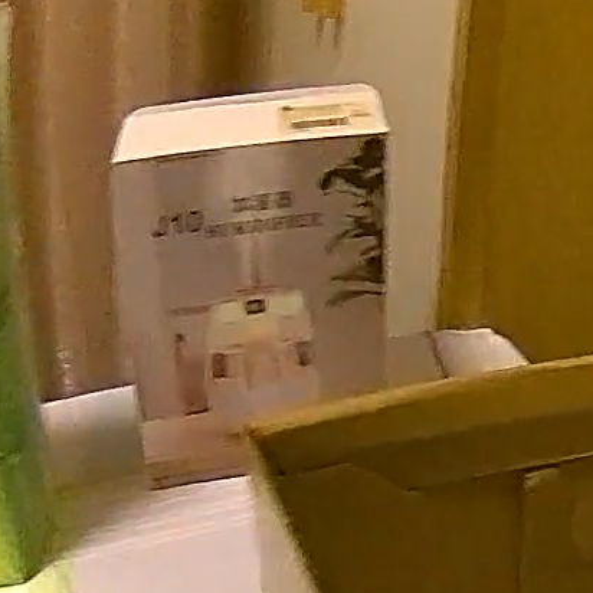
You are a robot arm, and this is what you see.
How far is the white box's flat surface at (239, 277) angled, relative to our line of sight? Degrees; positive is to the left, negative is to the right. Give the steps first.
Normal (right, down, forward): (0.05, 0.34, -0.94)
Result: 0
